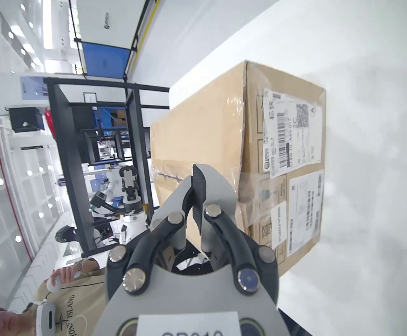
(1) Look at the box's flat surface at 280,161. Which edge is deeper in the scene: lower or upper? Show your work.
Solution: Normal (right, down, forward): [0.49, 0.15, -0.86]
Result: The lower edge.
